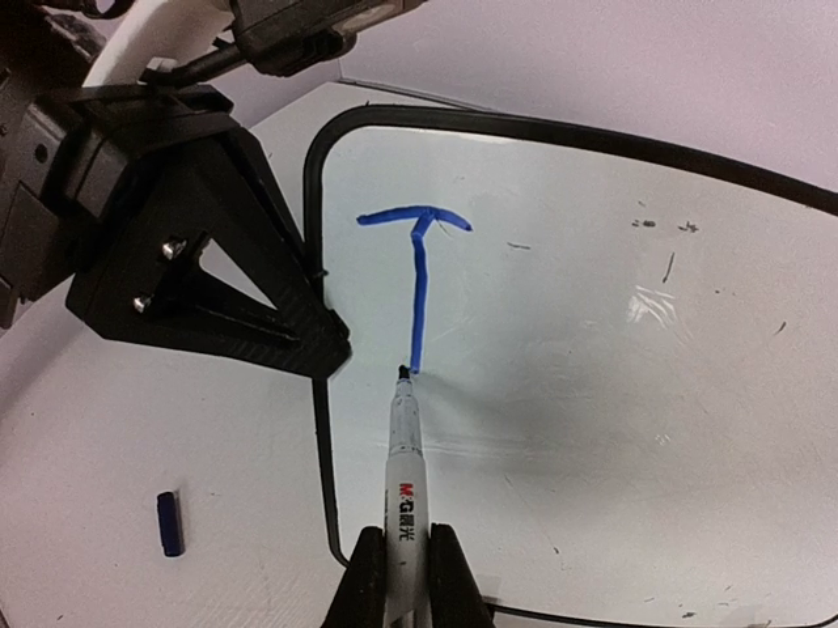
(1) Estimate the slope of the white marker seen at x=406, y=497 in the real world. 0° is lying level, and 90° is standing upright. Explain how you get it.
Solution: Ends: upper x=404, y=366; lower x=409, y=627
Axis, lower to upper (right, down, forward): (-0.04, -0.50, 0.87)
Up: (-0.06, -0.63, -0.78)
Result: 21 degrees
